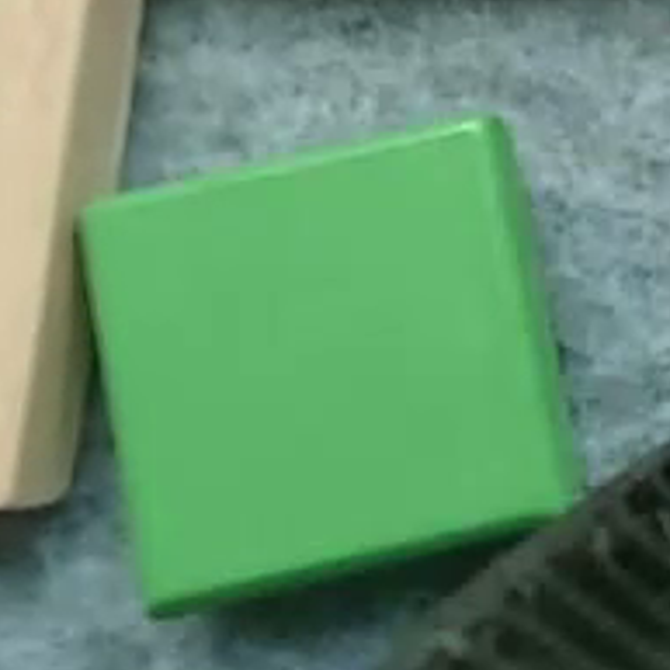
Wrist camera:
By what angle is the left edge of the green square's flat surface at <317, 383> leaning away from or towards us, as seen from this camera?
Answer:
Away by 22 degrees.
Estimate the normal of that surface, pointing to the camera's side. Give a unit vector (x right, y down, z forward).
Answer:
(-0.36, -0.05, -0.93)
